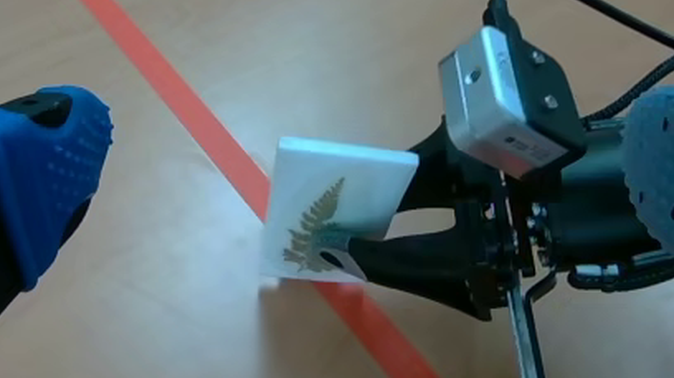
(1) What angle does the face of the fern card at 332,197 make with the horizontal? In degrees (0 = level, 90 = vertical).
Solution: 84°
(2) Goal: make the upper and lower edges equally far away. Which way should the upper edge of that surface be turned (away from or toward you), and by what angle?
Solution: Turn it away from me by 52°
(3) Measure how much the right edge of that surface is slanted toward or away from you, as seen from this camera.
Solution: Toward me by 3°
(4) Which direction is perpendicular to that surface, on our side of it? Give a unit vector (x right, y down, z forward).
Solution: (-0.03, 0.78, -0.63)
